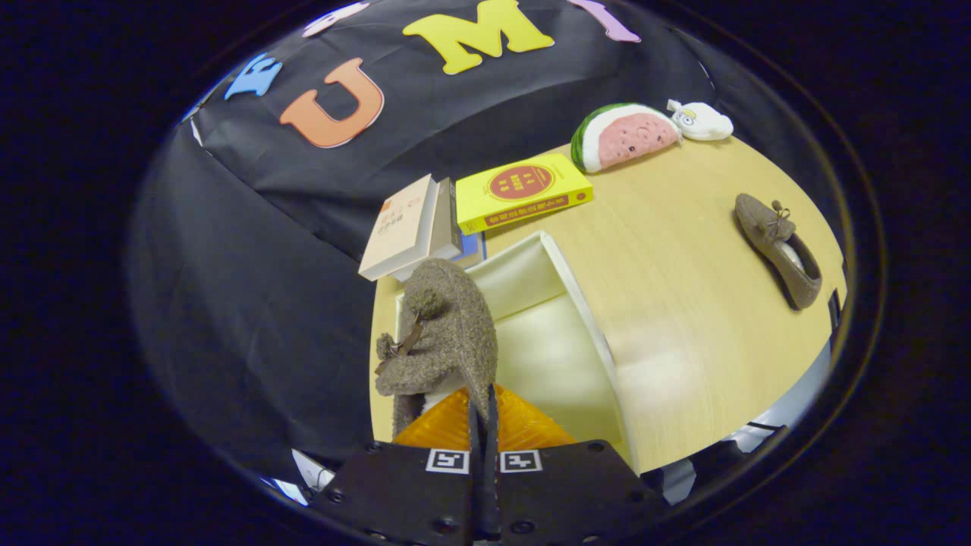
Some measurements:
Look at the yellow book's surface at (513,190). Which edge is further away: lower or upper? Upper
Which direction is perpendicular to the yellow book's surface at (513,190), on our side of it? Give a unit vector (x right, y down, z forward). [-0.30, -0.49, -0.82]
